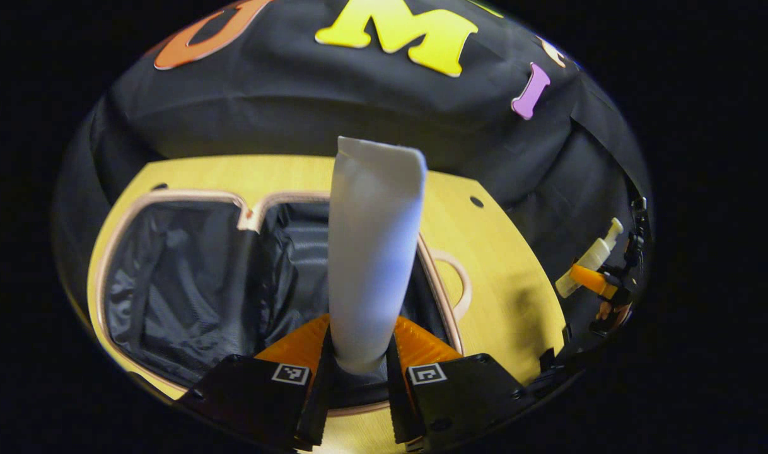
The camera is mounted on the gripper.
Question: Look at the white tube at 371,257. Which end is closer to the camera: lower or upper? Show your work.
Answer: Ends: upper 382,138; lower 356,374
Axis, lower to upper (right, down, forward): x=0.10, y=-0.95, z=-0.31
Result: The upper end.

